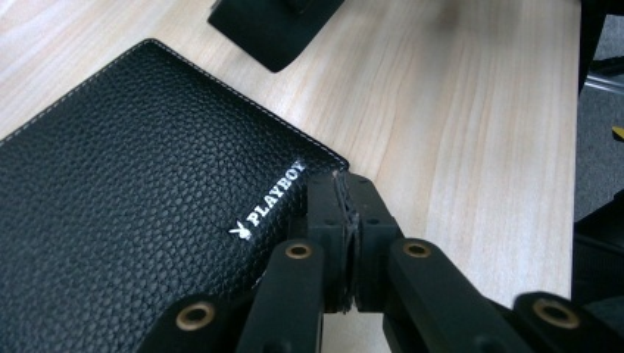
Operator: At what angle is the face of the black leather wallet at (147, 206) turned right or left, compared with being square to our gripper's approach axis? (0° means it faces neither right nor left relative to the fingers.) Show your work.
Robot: Normal (right, down, forward): (0.05, -0.41, -0.91)
Fingers: (0.00, -0.30, 0.95)
Result: Right by 4°
